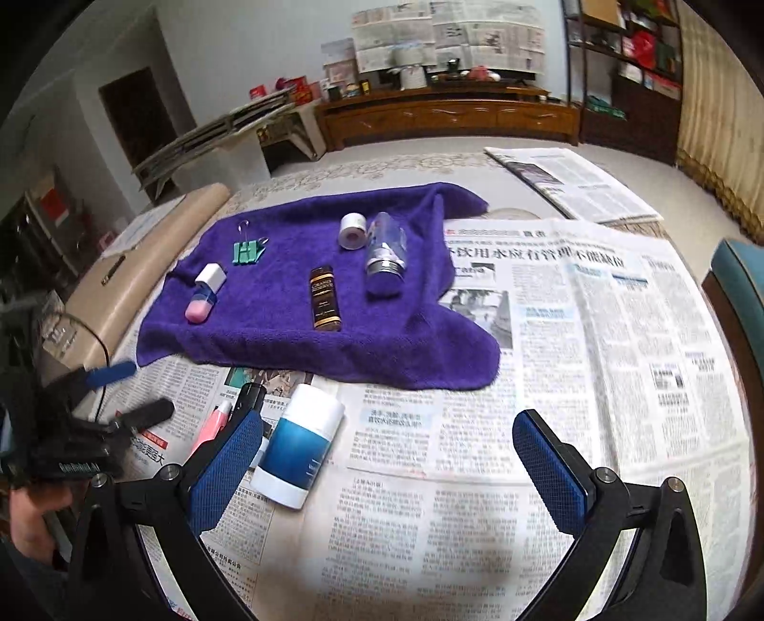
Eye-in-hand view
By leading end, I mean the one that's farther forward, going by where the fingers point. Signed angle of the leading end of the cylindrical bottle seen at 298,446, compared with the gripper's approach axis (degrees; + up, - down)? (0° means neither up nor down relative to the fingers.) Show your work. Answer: Ends: upper 322,390; lower 275,501
Axis, lower to upper (right, down, forward): [0.33, -0.77, 0.55]
Fingers: [0.02, -0.20, 0.98]
Result: 43
